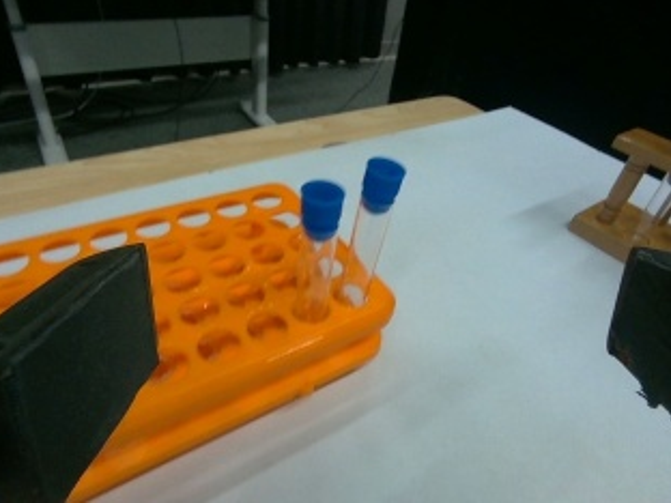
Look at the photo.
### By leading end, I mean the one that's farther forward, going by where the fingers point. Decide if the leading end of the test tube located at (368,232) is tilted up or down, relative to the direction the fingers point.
Down

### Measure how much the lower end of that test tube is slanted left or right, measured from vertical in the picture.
15° left

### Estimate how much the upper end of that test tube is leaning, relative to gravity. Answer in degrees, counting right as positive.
3

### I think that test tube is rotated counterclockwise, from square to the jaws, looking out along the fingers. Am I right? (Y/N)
N

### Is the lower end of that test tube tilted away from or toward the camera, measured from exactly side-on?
Away from the camera

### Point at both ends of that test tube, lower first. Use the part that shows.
(349,305) and (387,158)

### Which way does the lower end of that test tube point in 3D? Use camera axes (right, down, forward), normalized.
x=-0.16, y=0.74, z=0.65

